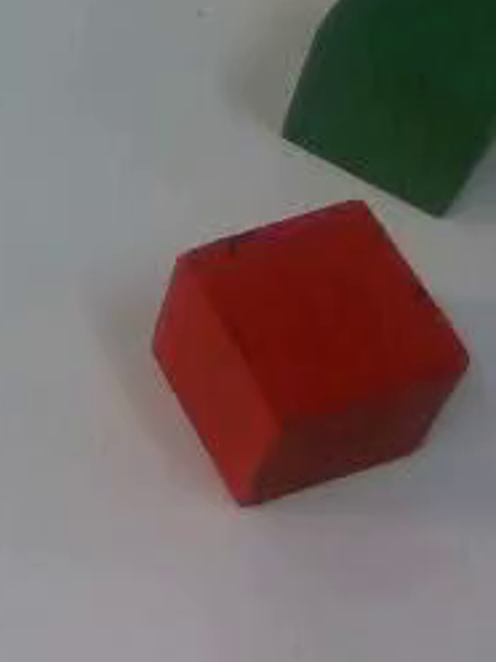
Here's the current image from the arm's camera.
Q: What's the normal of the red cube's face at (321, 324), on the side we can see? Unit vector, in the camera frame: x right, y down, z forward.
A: [0.19, -0.51, -0.84]
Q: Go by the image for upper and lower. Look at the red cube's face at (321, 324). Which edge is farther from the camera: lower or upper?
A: the upper edge
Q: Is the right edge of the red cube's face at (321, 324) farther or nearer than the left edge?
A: farther
